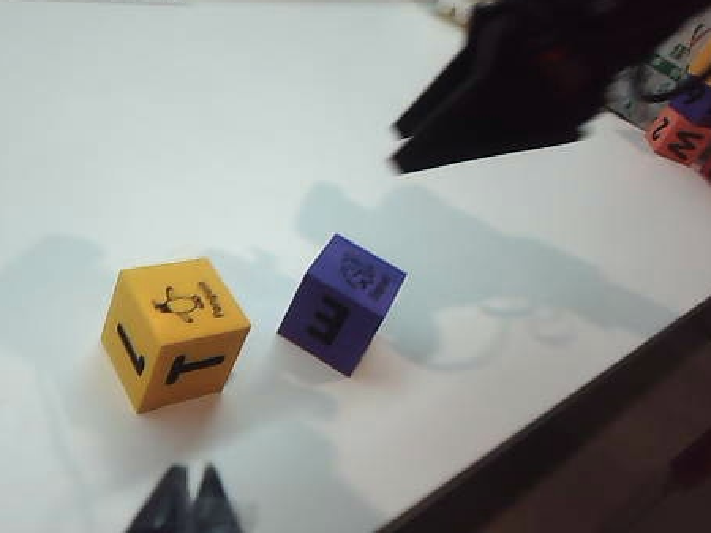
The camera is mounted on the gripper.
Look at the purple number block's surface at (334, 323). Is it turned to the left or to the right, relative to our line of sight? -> to the left
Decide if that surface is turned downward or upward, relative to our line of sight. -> downward
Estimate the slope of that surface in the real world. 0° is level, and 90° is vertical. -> 90 degrees
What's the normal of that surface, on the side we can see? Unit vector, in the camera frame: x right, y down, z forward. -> [-0.28, 0.48, -0.83]
